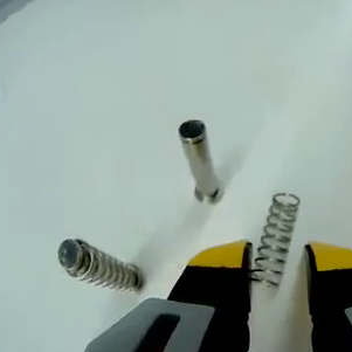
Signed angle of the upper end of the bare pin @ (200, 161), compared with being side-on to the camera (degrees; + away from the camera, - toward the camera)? -59
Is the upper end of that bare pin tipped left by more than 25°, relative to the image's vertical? no
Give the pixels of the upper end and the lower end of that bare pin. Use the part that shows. (190, 119) and (211, 203)
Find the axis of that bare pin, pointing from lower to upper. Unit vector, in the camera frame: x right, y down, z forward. [-0.22, -0.49, -0.84]
